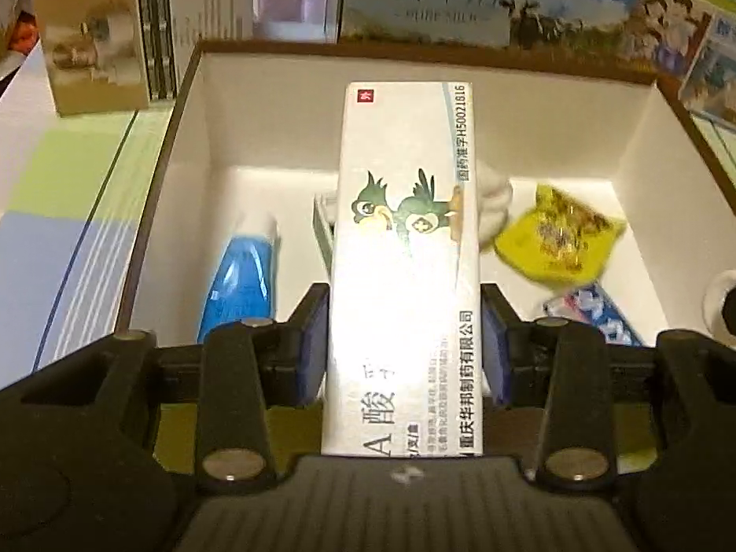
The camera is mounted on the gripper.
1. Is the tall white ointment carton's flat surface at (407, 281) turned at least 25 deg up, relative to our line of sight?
No
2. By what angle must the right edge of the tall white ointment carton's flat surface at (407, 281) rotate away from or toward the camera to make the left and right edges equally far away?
Turn it away from the camera by 1 deg
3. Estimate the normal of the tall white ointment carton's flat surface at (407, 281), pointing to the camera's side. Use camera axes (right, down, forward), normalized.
[-0.09, -0.29, -0.95]
